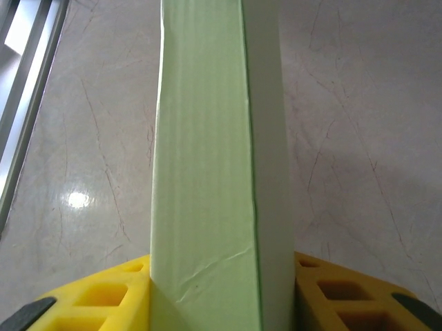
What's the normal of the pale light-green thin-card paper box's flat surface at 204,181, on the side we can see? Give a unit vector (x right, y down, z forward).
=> x=-0.12, y=-0.22, z=-0.97
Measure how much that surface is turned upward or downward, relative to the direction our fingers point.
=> 39 deg up
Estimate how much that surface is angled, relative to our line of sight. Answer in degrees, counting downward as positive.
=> -9
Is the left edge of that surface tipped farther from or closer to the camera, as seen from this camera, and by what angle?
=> 10 deg farther
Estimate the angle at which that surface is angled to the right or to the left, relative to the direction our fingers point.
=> 8 deg left
